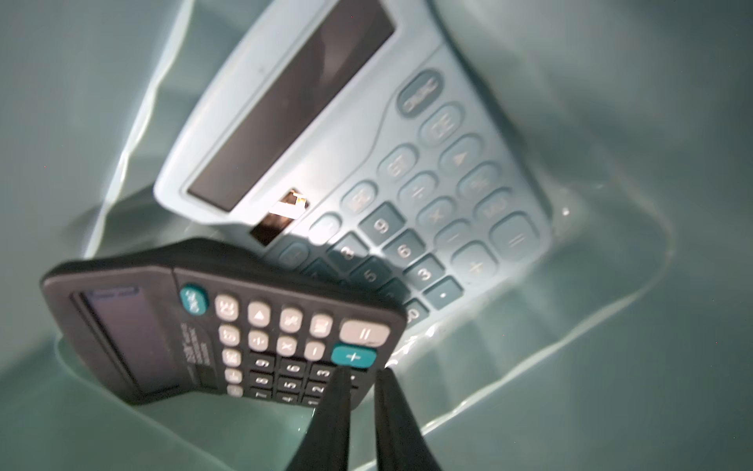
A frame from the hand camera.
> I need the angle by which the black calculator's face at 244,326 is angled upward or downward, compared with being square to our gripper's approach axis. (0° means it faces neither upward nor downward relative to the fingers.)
4 degrees down
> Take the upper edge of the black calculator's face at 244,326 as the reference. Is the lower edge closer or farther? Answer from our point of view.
farther
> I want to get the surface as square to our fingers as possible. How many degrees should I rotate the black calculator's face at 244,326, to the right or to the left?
turn it 2 degrees left
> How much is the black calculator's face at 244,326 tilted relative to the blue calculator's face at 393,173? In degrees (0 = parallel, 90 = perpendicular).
2 degrees
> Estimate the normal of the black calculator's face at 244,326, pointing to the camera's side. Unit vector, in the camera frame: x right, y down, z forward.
x=0.06, y=0.53, z=-0.85
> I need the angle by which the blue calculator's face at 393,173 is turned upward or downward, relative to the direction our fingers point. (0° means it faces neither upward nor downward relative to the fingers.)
3 degrees down
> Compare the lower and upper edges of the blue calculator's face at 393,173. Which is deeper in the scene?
lower
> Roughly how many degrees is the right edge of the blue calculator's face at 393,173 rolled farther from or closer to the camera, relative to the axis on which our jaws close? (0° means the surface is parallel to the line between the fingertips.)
1 degree farther
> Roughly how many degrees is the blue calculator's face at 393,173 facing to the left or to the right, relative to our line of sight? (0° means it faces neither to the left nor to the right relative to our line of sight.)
6 degrees right
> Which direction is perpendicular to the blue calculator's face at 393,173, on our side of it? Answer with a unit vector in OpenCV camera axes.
x=0.05, y=0.50, z=-0.86
